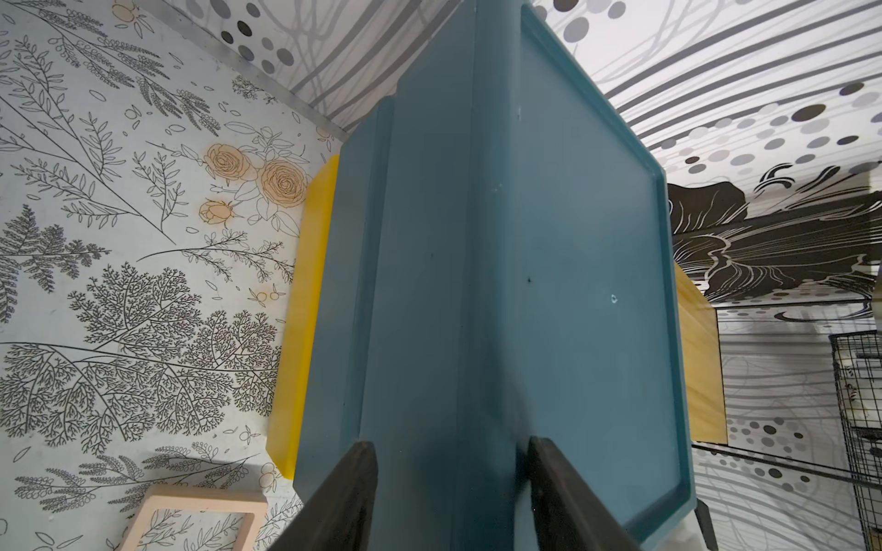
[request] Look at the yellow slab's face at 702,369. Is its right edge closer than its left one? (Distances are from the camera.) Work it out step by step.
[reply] Normal (right, down, forward): x=0.61, y=-0.13, z=-0.78
Result: no
